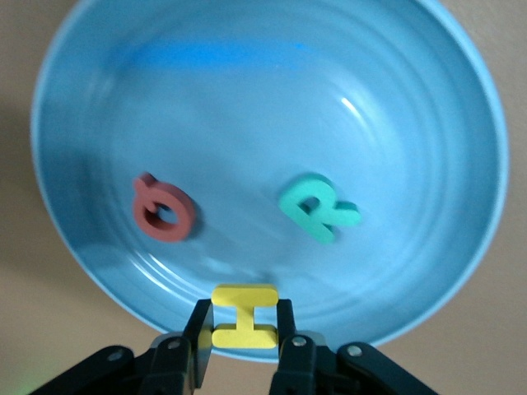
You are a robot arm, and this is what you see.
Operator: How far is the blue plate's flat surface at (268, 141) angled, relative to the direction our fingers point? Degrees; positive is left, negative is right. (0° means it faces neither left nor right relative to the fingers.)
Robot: 8
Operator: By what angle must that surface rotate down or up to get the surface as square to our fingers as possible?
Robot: Turn it 21 deg up
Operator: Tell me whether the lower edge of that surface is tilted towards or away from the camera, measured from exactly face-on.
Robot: Away
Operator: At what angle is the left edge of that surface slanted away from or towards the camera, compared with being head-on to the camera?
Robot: 6 deg away
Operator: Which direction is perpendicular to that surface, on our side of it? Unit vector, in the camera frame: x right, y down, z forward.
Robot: x=-0.12, y=0.46, z=-0.88
